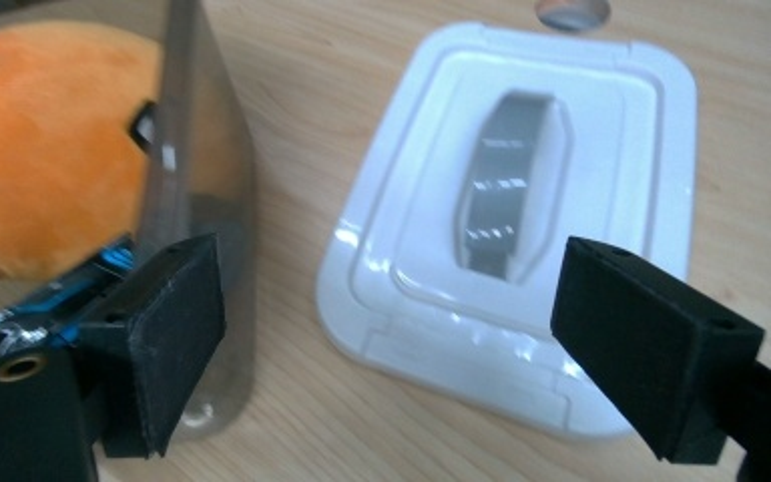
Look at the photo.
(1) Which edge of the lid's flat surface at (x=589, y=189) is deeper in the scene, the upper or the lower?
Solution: the upper edge
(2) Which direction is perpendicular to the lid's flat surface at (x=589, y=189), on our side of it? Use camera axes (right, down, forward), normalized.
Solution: (-0.06, -0.45, -0.89)
